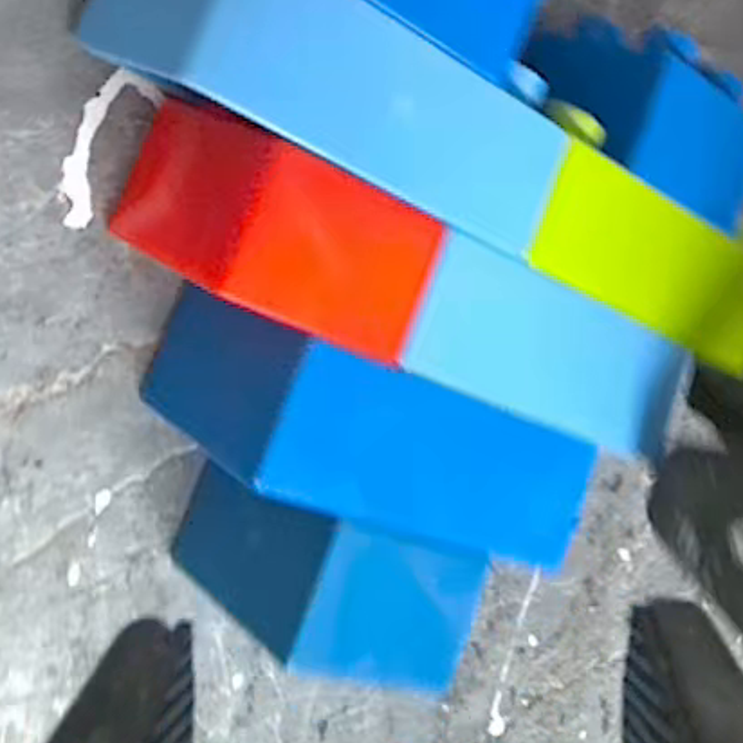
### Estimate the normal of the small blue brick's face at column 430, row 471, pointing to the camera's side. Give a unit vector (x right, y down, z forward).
[0.61, 0.28, -0.74]

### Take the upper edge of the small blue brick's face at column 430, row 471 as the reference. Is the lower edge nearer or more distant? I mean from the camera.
More distant.

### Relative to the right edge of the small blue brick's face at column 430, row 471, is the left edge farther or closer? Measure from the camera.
Closer.

